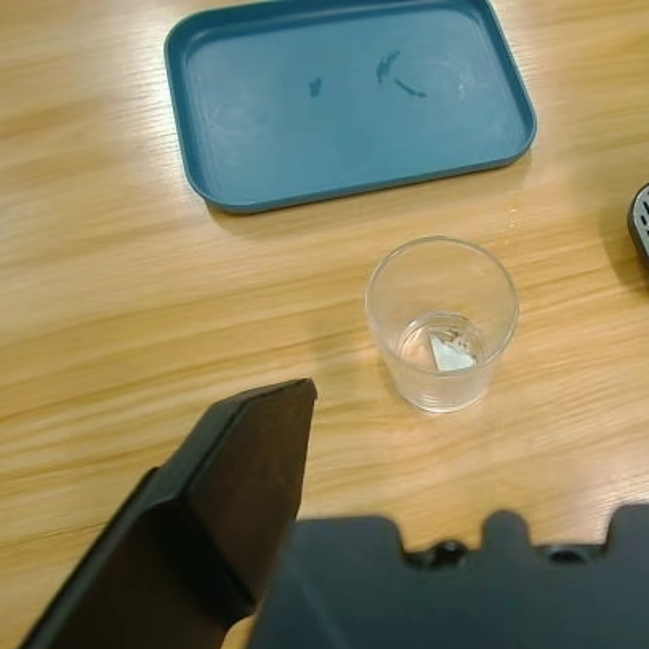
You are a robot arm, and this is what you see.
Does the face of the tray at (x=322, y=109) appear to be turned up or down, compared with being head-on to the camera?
up
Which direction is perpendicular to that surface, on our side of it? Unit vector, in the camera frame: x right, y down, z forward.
x=-0.20, y=-0.40, z=-0.89
